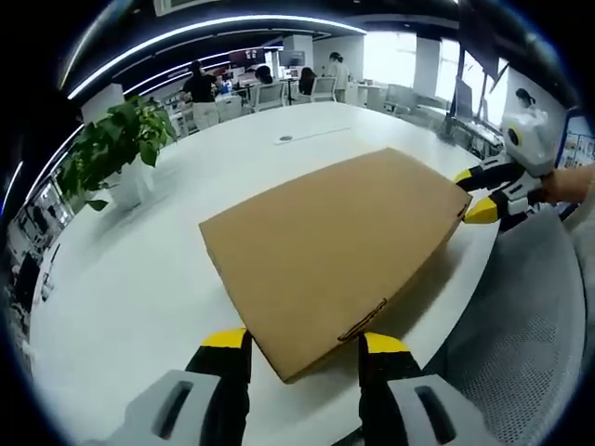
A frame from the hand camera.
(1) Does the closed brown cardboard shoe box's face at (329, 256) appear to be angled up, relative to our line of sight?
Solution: Yes
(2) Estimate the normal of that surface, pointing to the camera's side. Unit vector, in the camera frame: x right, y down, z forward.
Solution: (-0.06, -0.71, -0.70)
